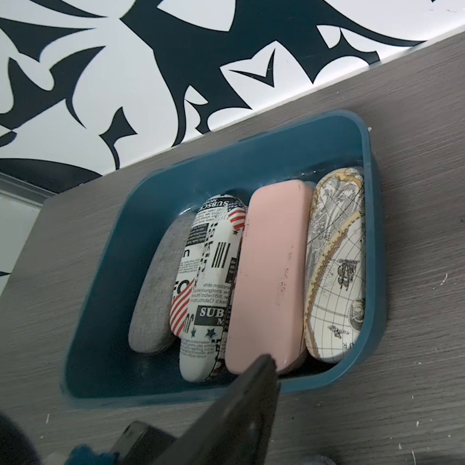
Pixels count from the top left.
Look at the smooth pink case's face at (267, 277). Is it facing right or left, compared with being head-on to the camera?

left

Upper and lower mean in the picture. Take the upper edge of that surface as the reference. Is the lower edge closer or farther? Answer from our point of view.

closer

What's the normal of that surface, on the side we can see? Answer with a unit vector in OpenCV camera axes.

x=-0.72, y=-0.29, z=-0.63

